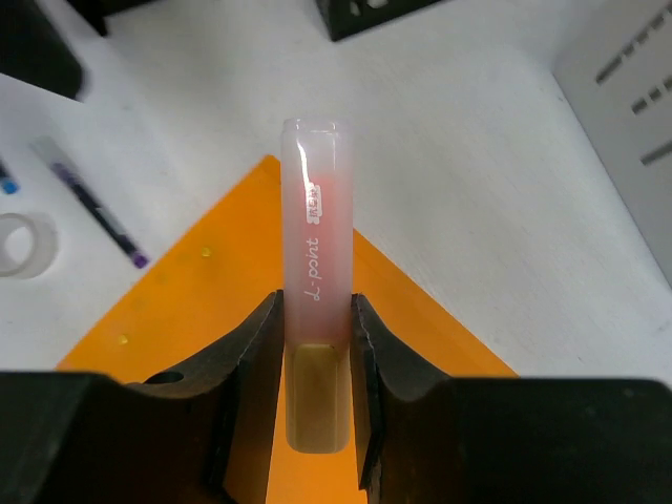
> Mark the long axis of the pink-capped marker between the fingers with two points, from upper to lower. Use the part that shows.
(319,119) and (316,453)
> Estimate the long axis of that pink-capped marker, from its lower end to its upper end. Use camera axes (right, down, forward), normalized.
x=0.02, y=-0.99, z=-0.12
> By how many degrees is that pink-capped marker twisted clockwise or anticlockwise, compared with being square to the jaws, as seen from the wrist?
1° clockwise
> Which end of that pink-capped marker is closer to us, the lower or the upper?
upper
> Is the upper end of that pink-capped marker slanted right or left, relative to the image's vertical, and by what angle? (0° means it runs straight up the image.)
1° right
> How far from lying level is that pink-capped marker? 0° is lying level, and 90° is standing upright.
16°
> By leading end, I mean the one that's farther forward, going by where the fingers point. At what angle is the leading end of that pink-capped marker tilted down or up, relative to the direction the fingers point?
47° up
